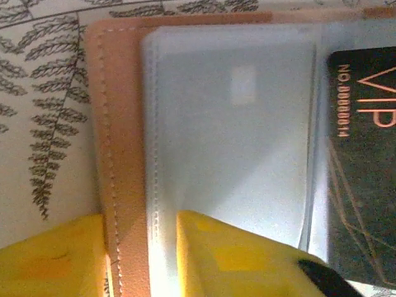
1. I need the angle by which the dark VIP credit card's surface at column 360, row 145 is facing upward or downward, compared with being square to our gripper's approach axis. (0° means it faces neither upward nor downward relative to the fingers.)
13 deg up
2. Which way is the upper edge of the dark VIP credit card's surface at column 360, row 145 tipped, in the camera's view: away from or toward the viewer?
toward
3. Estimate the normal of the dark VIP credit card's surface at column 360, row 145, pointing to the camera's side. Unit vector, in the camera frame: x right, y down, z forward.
[-0.47, 0.28, -0.84]
